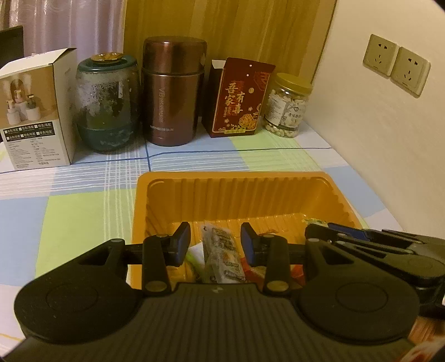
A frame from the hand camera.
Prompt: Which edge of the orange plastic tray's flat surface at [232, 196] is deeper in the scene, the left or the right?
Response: Right

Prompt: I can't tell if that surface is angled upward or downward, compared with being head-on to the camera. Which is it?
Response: Down

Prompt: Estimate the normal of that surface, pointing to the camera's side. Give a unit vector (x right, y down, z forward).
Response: [0.23, 0.49, -0.84]

